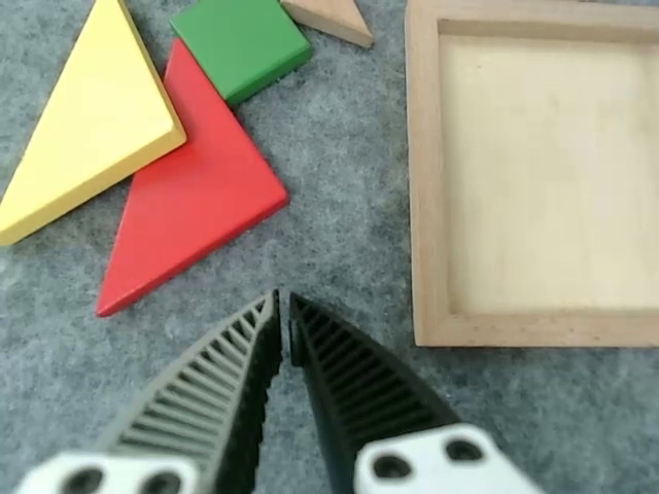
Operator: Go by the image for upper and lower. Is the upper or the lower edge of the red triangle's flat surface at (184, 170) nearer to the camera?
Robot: The lower edge
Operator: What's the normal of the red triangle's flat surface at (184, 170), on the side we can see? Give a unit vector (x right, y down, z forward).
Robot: x=0.01, y=-0.22, z=-0.98
